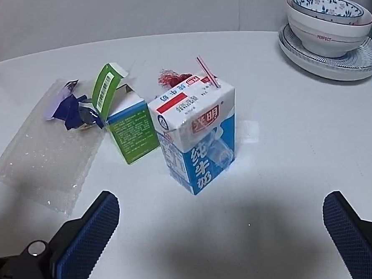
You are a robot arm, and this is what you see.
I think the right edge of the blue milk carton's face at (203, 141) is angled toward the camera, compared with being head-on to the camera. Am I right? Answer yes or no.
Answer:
no
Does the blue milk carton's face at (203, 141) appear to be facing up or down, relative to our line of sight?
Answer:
down
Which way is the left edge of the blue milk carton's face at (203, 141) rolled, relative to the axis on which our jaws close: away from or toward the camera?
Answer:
toward
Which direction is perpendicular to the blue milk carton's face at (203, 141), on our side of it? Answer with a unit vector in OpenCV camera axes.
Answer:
x=0.64, y=0.52, z=-0.57
